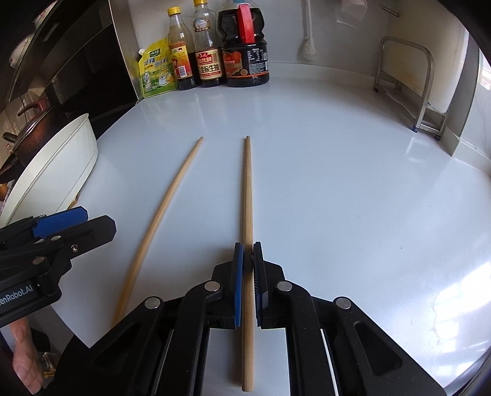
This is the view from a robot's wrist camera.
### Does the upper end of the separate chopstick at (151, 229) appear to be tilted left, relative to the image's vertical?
no

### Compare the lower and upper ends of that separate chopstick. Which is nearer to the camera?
the lower end

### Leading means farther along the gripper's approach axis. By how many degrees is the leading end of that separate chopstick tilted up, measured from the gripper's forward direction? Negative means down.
40

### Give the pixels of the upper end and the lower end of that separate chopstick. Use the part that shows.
(203, 137) and (115, 327)

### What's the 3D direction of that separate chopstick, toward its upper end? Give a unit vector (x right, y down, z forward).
x=0.21, y=-0.77, z=0.60

